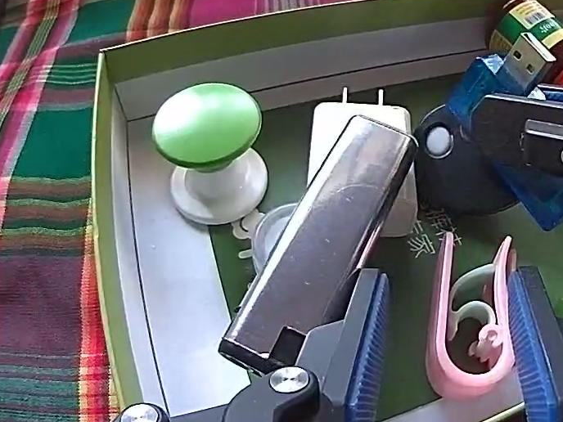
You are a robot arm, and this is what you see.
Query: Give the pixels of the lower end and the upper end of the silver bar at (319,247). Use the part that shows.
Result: (250,371) and (391,123)
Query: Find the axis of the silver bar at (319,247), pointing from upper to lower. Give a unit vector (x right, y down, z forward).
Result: x=-0.50, y=0.75, z=-0.44
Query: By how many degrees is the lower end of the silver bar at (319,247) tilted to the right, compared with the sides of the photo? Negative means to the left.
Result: -30
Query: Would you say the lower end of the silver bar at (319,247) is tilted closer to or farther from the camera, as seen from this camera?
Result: Closer to the camera.
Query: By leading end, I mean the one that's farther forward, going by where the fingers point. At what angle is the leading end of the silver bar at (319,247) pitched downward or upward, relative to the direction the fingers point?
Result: 31° upward.
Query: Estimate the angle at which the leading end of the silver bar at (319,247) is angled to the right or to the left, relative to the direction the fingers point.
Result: 22° to the right.
